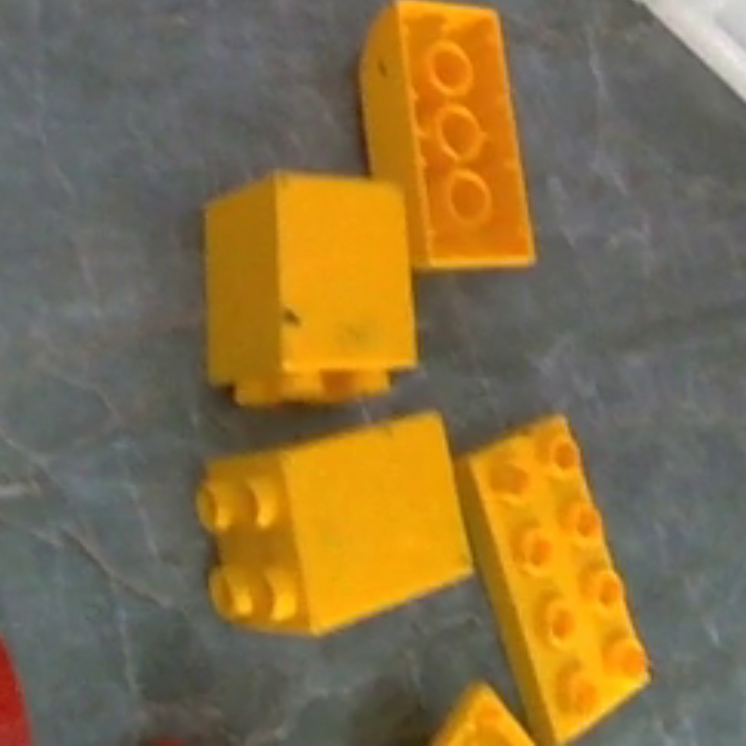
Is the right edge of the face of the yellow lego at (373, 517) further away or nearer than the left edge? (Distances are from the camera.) Further away.
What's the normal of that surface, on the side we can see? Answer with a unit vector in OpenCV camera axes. (0.56, -0.12, -0.82)
